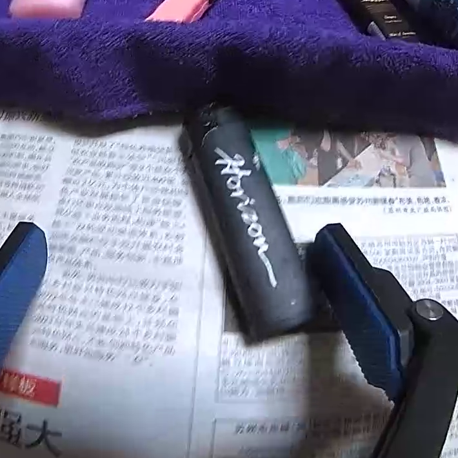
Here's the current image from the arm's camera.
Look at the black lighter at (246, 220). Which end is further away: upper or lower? Upper
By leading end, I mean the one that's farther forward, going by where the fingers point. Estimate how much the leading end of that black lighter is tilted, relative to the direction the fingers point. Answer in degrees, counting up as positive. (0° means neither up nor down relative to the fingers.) 39
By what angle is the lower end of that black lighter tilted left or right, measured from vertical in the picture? Right by 22 degrees
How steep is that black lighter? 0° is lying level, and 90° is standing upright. 1 degree
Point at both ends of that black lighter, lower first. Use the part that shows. (289, 331) and (200, 110)
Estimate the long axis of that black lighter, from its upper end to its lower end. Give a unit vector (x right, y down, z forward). [0.34, 0.89, -0.29]
